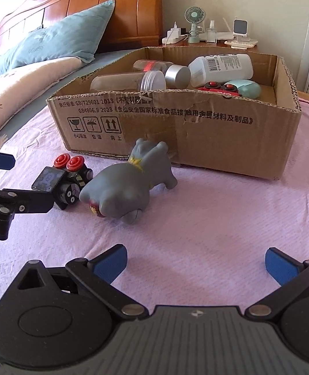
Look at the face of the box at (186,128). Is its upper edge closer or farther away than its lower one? closer
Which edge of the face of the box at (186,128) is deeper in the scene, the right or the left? left
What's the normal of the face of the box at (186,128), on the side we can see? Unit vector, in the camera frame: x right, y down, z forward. [-0.37, 0.72, -0.59]
